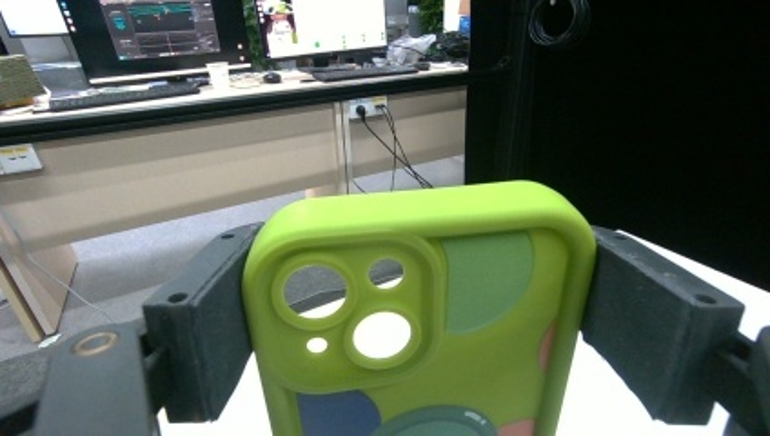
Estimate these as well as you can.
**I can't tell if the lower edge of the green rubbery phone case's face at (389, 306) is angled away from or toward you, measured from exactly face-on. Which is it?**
away

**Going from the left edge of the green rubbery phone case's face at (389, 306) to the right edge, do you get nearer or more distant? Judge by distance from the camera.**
more distant

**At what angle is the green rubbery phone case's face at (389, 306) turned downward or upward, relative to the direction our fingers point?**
down by 1°

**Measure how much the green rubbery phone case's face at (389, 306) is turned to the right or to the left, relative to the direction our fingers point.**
right by 6°

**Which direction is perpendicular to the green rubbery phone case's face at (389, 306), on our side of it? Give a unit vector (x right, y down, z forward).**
x=0.11, y=0.31, z=-0.94

